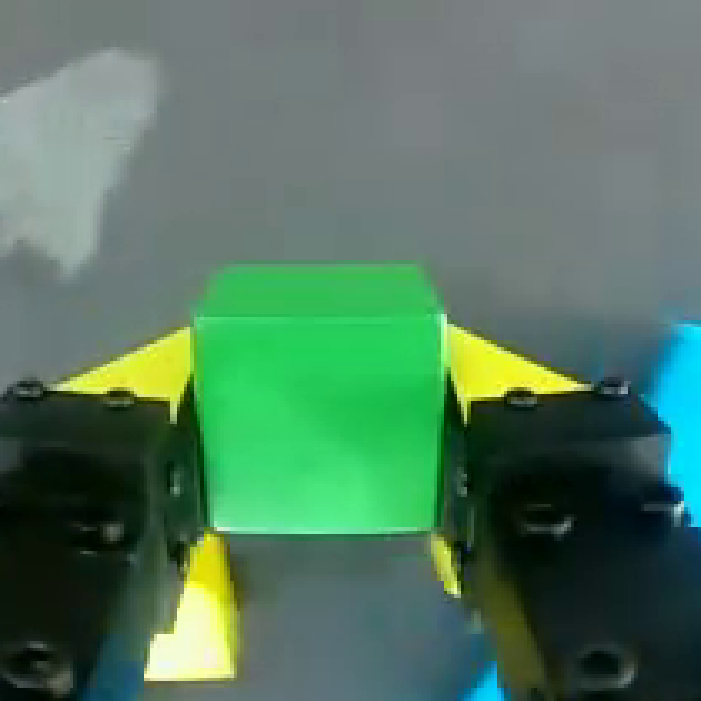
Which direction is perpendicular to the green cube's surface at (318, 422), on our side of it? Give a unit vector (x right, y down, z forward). (0.03, 0.30, -0.95)
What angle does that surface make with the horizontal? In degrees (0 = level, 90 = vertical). 5°
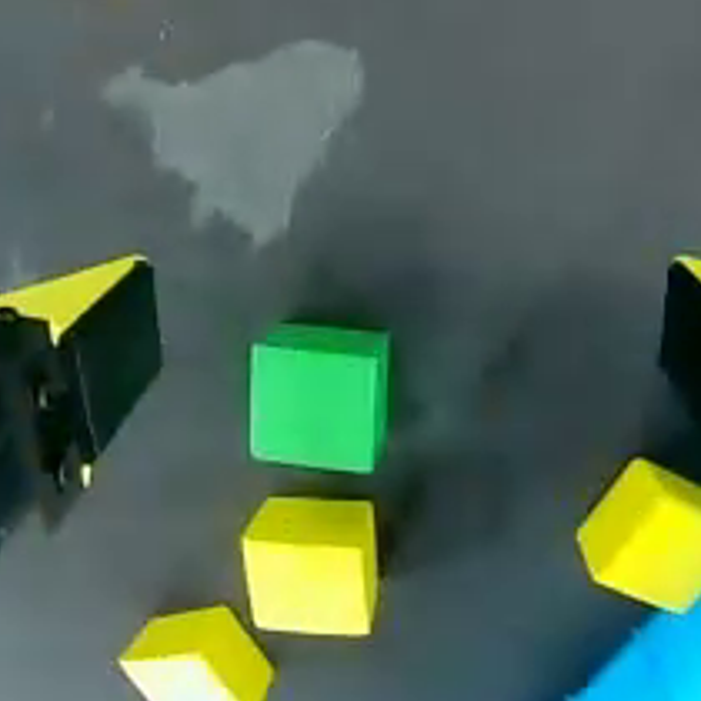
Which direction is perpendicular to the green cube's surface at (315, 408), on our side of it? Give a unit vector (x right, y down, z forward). (-0.15, 0.22, -0.96)
